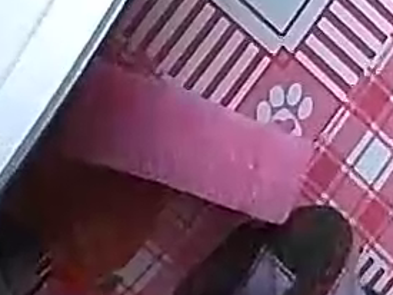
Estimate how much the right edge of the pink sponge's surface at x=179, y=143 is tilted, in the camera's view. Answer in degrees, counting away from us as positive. 16
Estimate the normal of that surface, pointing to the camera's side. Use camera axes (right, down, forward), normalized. (0.29, 0.12, -0.95)
